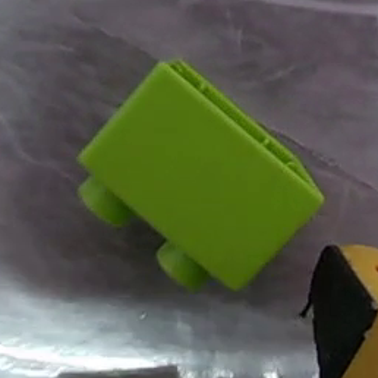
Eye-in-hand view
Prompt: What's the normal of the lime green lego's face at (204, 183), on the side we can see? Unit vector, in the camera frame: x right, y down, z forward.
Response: x=-0.05, y=0.24, z=-0.97

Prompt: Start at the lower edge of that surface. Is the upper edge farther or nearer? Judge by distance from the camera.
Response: Nearer.

